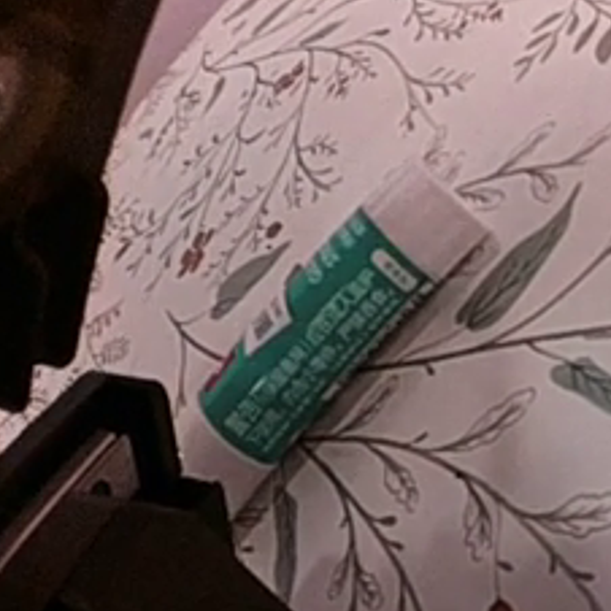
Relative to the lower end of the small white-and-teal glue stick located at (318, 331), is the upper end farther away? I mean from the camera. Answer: no
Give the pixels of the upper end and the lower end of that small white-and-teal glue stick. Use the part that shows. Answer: (452, 193) and (194, 480)
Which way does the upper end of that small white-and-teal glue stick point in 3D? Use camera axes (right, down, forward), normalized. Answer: (0.67, -0.71, -0.21)
